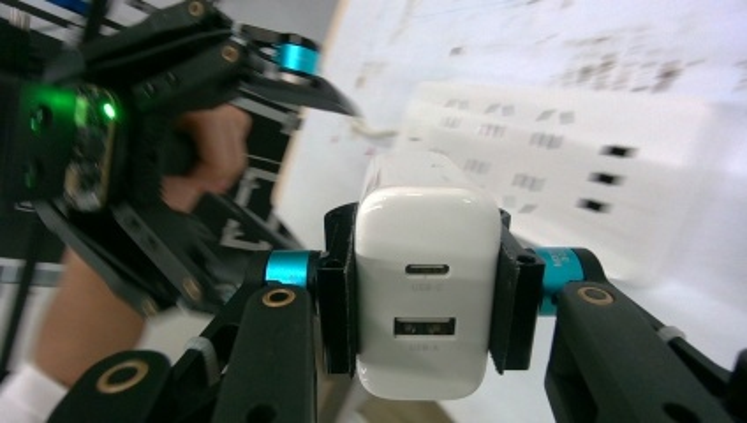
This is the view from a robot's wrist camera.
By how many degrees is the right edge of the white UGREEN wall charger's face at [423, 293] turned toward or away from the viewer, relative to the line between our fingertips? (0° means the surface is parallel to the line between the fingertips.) toward the viewer by 1°
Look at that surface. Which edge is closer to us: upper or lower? the upper edge
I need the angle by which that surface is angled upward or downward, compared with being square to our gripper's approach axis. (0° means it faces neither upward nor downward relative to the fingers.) upward by 2°
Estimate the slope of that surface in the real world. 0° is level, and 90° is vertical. 61°
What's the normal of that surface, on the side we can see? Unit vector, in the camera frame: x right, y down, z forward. [-0.02, 0.27, -0.96]
